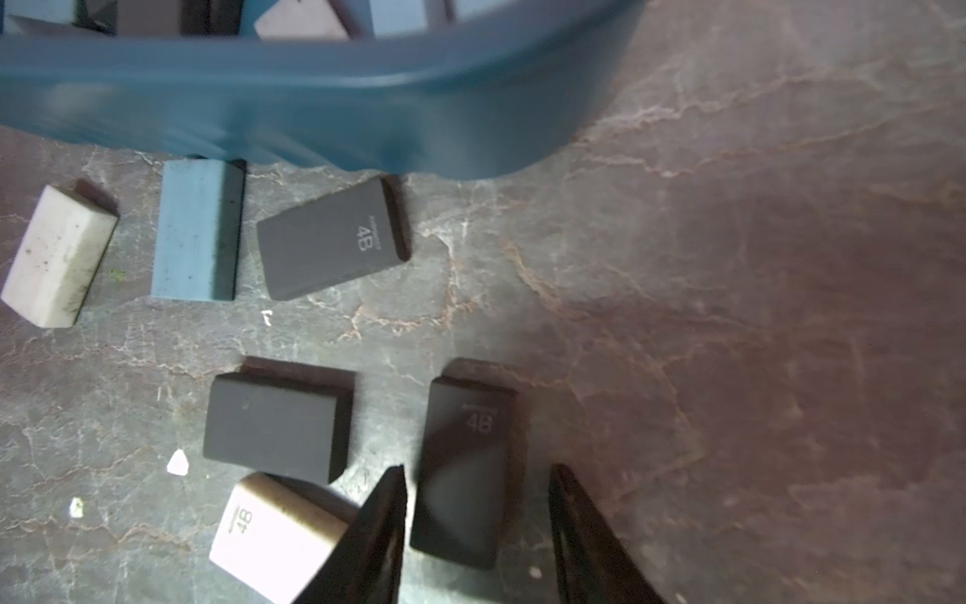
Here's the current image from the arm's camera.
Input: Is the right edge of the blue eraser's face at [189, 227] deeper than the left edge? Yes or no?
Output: No
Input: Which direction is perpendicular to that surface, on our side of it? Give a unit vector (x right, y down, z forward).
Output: x=-0.15, y=-0.05, z=-0.99
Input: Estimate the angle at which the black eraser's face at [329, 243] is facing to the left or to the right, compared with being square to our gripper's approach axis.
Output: Left by 11 degrees
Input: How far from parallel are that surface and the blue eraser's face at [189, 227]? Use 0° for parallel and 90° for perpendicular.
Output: 2 degrees
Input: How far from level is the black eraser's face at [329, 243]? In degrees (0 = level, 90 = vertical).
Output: 2 degrees
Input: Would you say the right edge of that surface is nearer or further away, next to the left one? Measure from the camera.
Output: Nearer
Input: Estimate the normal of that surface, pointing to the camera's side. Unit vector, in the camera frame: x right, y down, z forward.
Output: x=-0.16, y=-0.01, z=-0.99
